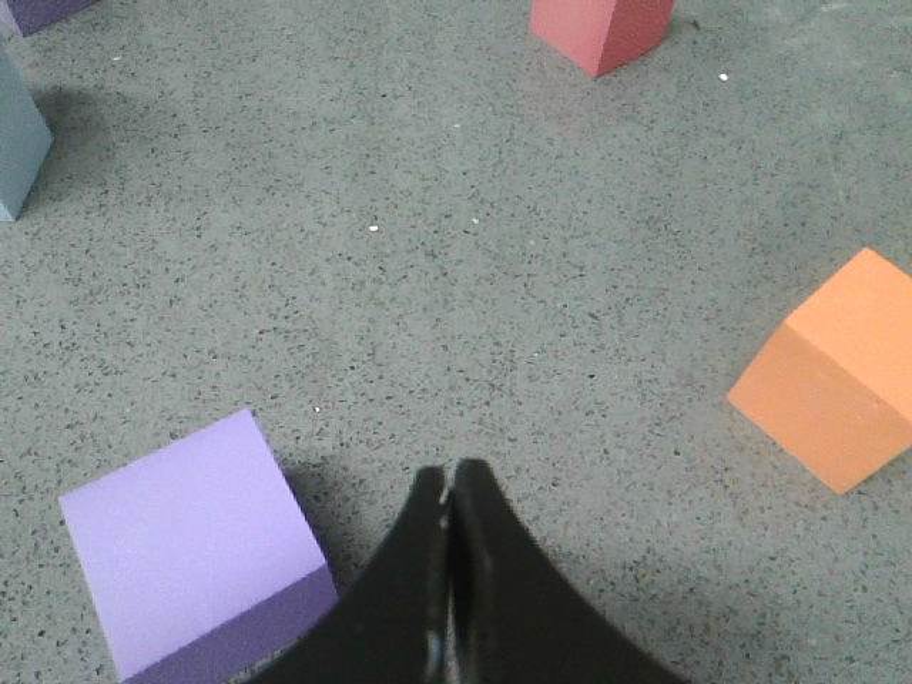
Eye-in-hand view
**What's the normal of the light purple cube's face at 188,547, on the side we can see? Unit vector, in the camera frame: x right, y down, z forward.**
[0.07, -0.53, -0.85]

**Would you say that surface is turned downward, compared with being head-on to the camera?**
Nope.

